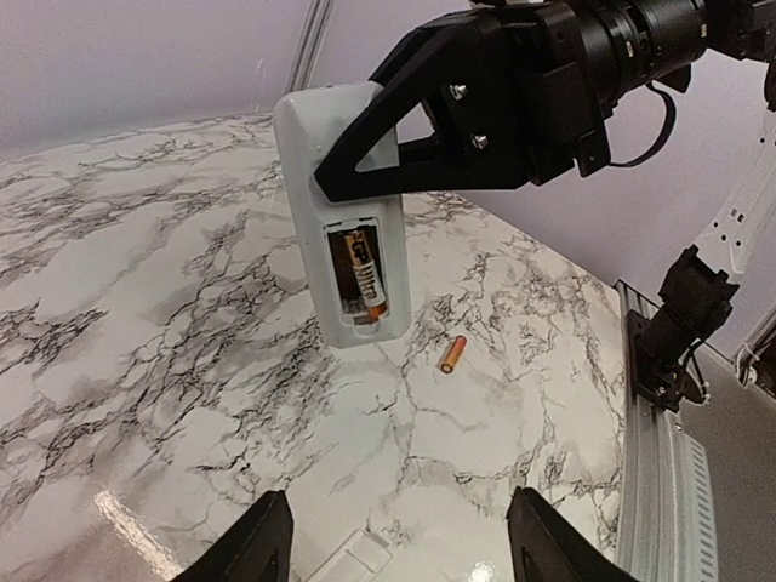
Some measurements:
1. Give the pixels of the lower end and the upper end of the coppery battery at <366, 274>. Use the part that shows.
<380, 318> and <353, 230>
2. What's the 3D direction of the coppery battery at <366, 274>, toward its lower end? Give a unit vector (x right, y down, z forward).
(0.22, 0.79, 0.57)
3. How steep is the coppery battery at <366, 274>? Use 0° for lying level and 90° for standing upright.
58 degrees
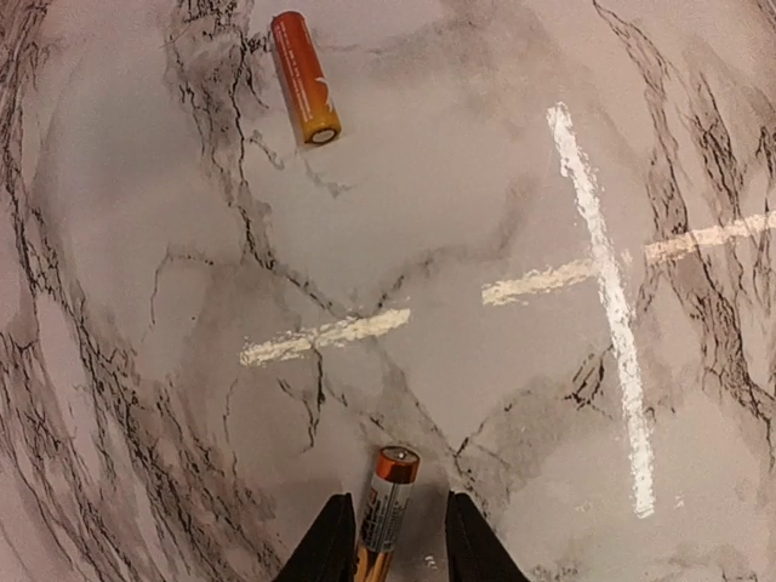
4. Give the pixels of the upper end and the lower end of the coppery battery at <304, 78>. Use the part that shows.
<283, 12> and <325, 143>
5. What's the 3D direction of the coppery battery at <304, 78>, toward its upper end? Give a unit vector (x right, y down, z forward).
(-0.32, -0.95, 0.06)
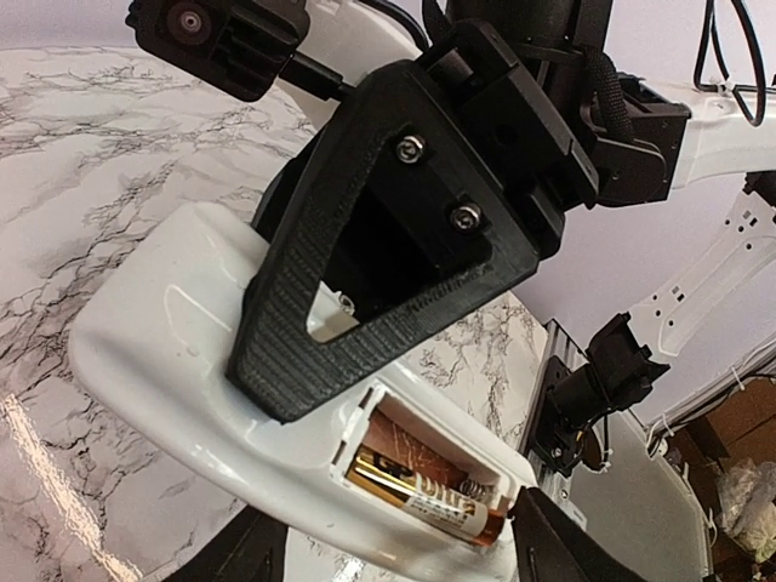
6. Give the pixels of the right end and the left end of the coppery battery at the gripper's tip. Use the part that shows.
<498, 536> and <352, 459>
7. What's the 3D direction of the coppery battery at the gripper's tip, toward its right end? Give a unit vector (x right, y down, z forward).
(0.78, 0.60, 0.18)
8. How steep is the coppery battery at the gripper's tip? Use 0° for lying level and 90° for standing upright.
2 degrees
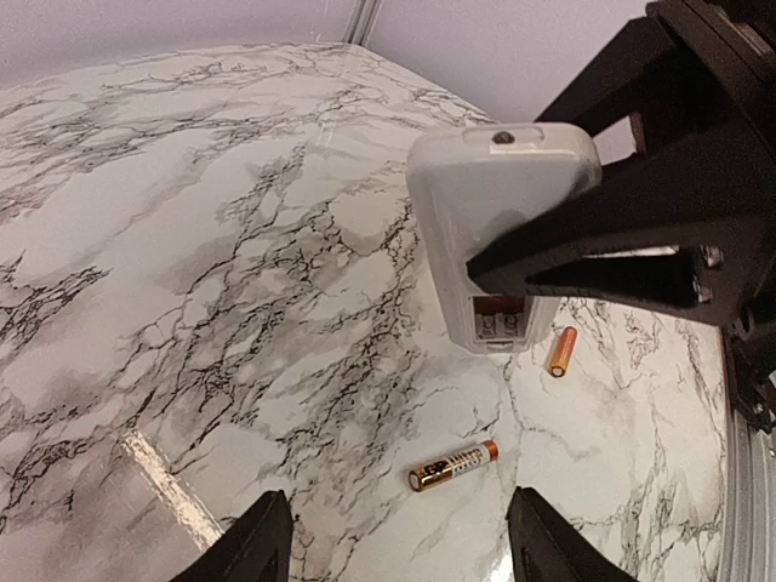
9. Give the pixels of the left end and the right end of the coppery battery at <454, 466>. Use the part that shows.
<410, 483> and <497, 447>
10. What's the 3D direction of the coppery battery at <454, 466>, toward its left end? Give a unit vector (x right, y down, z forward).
(-0.84, 0.06, -0.54)
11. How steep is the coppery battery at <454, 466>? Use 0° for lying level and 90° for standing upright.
3 degrees
